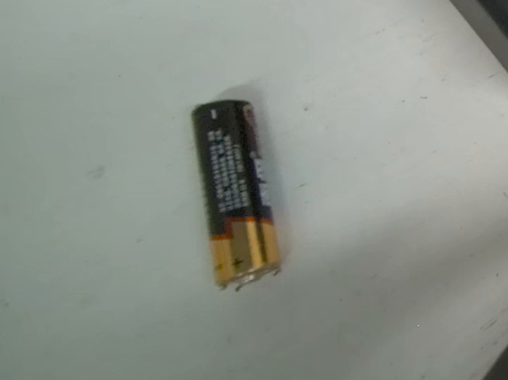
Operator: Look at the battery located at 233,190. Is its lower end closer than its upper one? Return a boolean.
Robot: True
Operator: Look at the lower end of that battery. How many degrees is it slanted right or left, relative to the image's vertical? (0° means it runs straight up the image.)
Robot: 9° right.
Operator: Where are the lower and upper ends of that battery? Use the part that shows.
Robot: 248,281 and 219,100
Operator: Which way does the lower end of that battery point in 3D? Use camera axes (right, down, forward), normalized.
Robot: [0.19, 0.96, -0.23]
